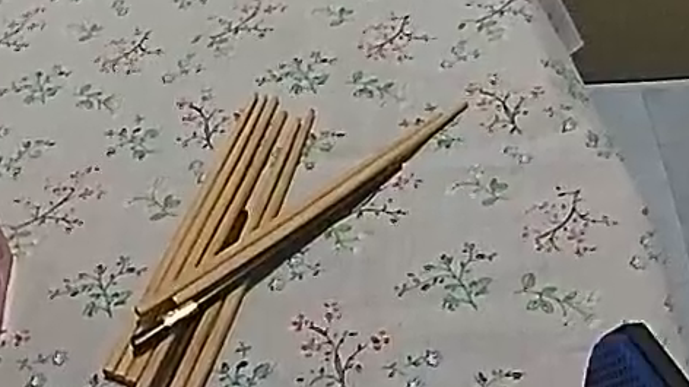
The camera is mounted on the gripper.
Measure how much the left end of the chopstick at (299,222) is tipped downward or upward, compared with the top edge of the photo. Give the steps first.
Ends: left (127,335); right (468,105)
Result: 34 deg down
